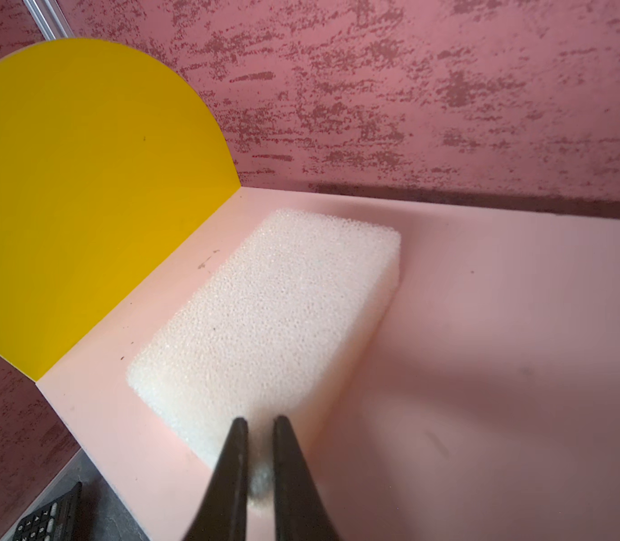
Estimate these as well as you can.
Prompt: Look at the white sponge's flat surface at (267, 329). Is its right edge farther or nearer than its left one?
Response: Nearer

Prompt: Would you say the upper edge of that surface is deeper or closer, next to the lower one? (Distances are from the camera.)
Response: Deeper

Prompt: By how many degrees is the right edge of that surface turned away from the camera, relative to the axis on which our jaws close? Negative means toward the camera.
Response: -17

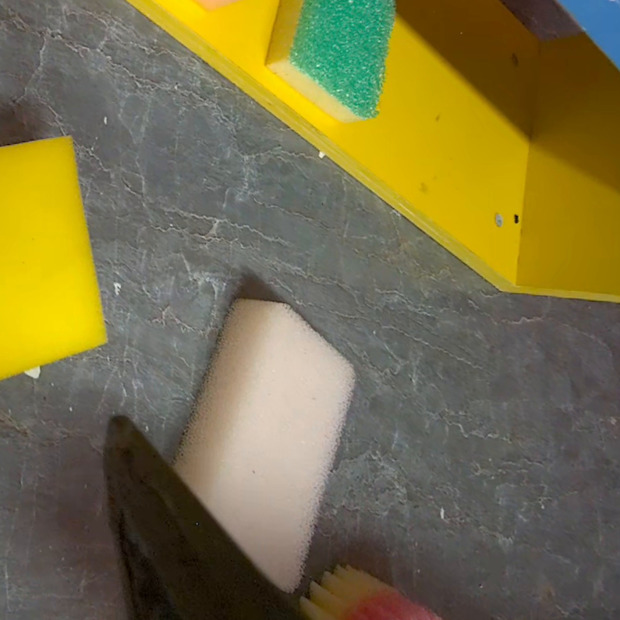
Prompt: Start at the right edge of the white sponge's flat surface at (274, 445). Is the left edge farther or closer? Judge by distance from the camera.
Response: Closer

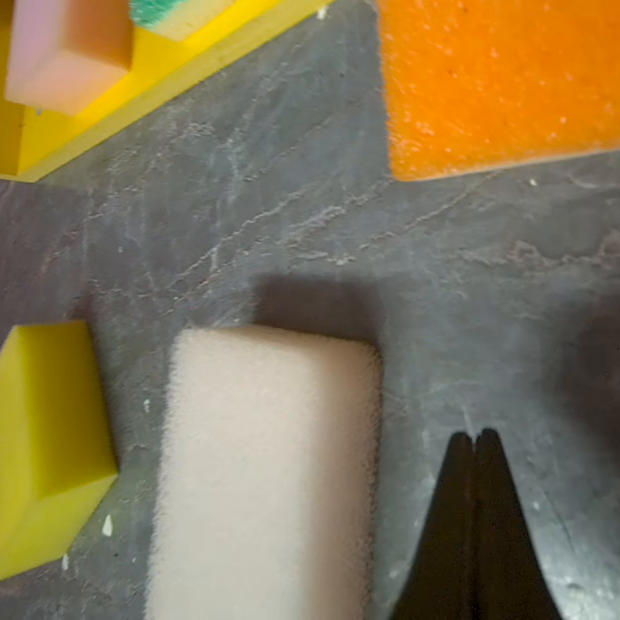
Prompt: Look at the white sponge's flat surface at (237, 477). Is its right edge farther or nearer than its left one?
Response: Nearer

